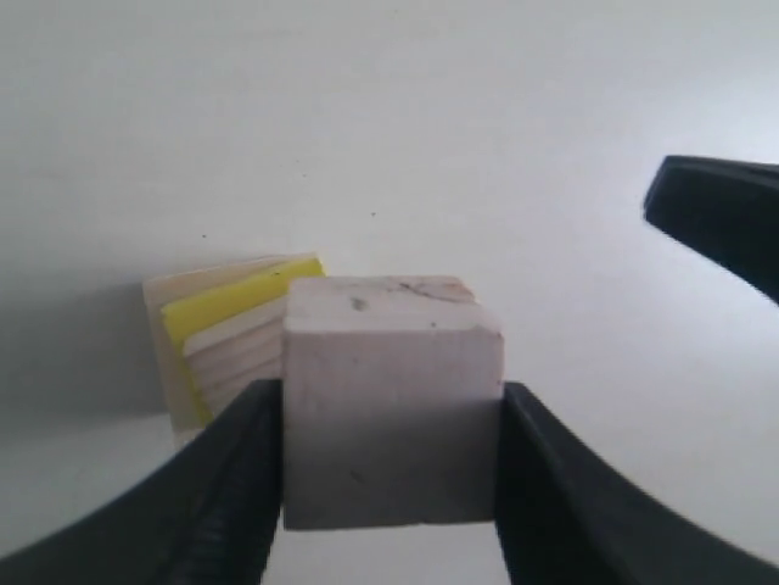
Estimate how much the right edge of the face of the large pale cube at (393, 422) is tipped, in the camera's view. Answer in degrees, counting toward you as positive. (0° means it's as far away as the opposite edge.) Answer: -6
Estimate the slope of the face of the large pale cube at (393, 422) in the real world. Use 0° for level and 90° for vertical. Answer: 14 deg.
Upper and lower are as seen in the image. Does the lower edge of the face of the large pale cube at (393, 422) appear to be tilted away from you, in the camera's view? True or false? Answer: True.
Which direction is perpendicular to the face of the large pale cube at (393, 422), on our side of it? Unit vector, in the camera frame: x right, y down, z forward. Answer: x=0.09, y=0.13, z=-0.99
